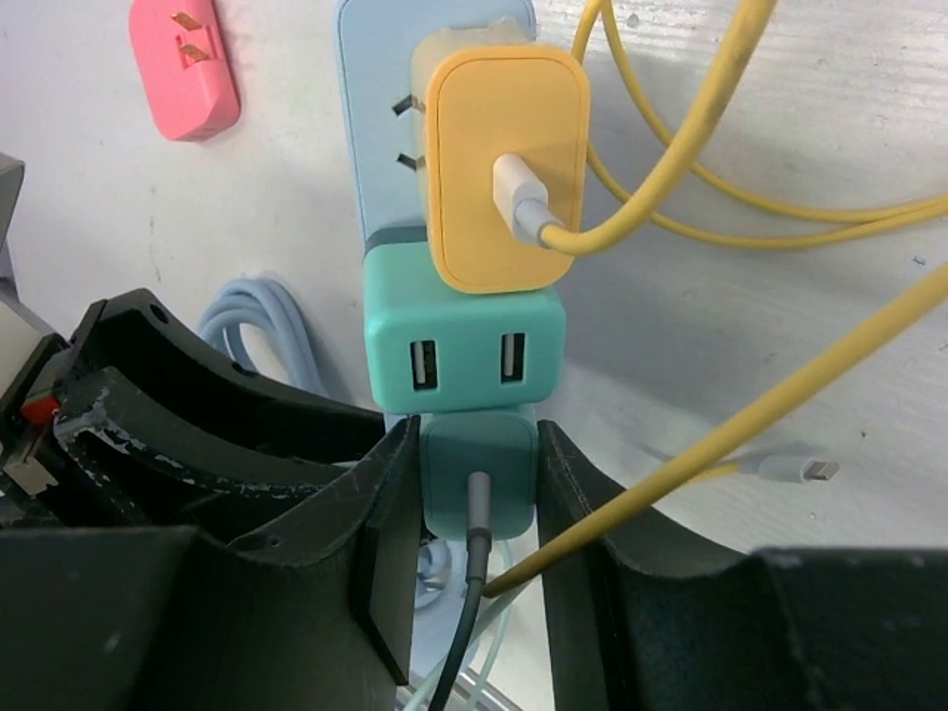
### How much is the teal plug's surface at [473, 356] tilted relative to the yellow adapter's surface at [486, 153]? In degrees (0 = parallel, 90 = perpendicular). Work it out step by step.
Normal (right, down, forward): x=0.06, y=0.44, z=-0.90
Other normal: x=0.01, y=0.51, z=-0.86
Result: 5 degrees

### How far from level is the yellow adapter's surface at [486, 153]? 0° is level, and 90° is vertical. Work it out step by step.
Normal (right, down, forward): x=0.01, y=0.51, z=-0.86
Up: x=-0.59, y=0.27, z=-0.76
Result: 39 degrees

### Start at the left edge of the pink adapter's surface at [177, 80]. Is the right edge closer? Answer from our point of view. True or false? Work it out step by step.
Normal (right, down, forward): x=-0.55, y=0.29, z=-0.78
Result: true

